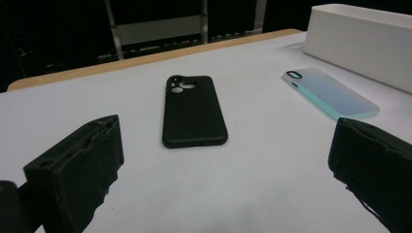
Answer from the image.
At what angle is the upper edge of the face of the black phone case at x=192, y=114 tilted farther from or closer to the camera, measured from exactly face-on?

Farther from the camera by 53°

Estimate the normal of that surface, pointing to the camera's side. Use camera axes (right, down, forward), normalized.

[0.02, -0.79, -0.61]

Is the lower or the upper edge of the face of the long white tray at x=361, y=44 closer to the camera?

The upper edge

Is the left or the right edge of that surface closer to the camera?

The right edge

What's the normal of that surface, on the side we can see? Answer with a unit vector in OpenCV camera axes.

[-0.85, 0.36, -0.38]

